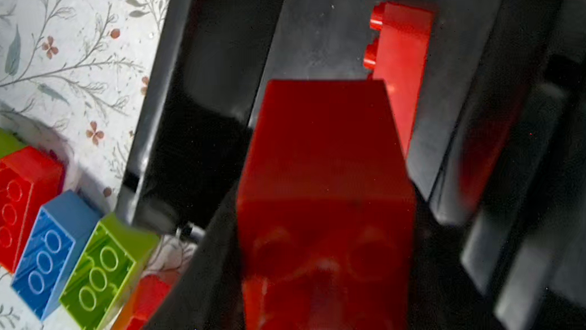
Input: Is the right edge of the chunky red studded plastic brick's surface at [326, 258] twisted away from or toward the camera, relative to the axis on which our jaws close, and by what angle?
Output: 1° away from the camera
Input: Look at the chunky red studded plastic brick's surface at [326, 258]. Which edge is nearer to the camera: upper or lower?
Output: the upper edge
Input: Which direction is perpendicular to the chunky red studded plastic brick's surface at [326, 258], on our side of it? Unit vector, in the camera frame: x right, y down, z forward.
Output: (-0.07, 0.55, -0.83)
